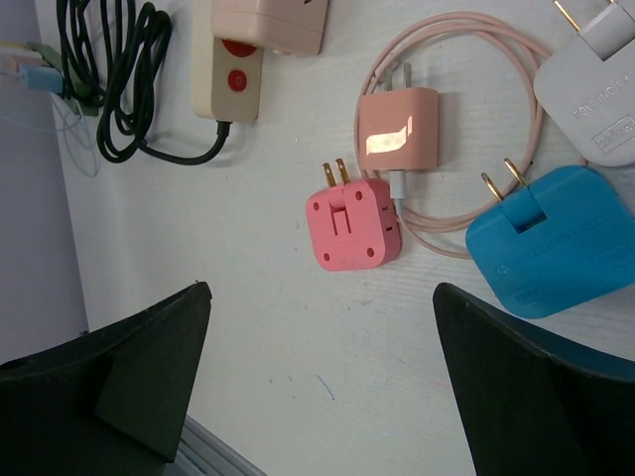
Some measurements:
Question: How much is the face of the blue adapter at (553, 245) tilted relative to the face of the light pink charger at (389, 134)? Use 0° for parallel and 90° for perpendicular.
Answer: 5°

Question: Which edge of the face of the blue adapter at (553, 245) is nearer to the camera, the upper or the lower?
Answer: upper

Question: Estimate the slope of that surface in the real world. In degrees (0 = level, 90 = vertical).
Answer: 6°

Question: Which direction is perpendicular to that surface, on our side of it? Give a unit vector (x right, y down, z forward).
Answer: x=-0.62, y=0.18, z=-0.76

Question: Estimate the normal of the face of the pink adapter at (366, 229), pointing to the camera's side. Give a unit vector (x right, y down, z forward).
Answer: x=-0.72, y=0.17, z=-0.68

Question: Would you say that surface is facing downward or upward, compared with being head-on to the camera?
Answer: down

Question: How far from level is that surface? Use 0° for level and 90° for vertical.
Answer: 2°

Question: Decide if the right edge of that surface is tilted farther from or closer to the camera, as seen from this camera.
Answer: closer

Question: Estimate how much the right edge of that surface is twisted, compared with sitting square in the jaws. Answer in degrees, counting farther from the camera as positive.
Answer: -45

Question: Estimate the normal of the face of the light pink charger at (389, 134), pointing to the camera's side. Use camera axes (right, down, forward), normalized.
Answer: x=-0.69, y=0.17, z=-0.71

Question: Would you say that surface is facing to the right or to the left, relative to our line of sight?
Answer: left

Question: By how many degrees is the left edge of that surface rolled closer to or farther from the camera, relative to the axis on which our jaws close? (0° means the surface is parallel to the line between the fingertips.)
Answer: farther by 42°

